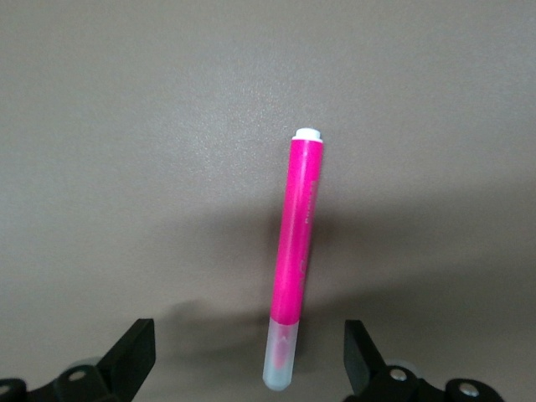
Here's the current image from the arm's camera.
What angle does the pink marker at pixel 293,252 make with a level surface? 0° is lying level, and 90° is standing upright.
2°
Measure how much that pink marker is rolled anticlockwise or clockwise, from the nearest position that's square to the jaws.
clockwise by 7°
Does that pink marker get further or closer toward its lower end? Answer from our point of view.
further
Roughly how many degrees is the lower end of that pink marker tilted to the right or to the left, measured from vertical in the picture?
left by 7°
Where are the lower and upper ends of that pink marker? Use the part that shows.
276,390 and 308,128
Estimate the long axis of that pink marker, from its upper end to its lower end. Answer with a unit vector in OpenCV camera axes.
x=-0.11, y=0.99, z=0.12
